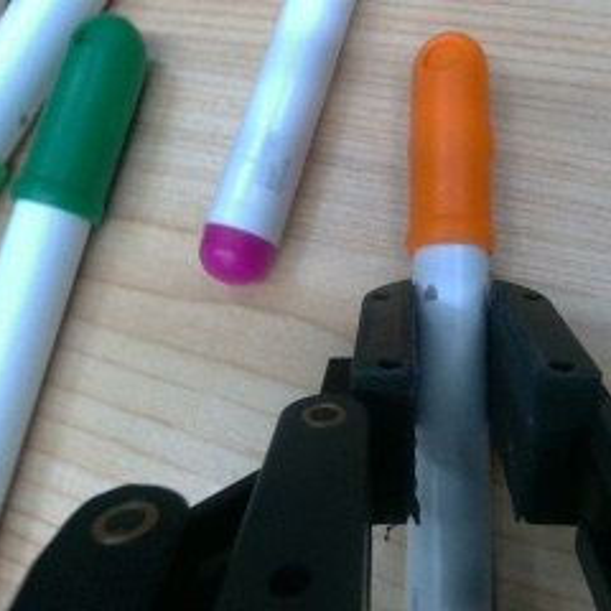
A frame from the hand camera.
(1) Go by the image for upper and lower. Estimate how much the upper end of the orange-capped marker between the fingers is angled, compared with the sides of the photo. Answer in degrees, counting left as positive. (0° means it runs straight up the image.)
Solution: -2
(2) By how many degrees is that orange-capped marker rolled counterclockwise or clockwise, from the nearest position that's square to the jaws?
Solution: 3° clockwise.
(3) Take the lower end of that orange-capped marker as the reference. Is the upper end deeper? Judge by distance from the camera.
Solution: Yes.
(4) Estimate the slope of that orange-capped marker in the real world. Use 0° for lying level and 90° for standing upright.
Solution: 1°.
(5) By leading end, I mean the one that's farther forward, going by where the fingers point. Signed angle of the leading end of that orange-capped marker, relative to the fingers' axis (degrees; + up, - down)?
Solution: 61
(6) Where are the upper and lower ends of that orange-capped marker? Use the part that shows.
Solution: (454,31) and (448,250)
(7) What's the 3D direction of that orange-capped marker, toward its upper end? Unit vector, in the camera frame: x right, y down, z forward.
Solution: [0.07, -0.98, 0.17]
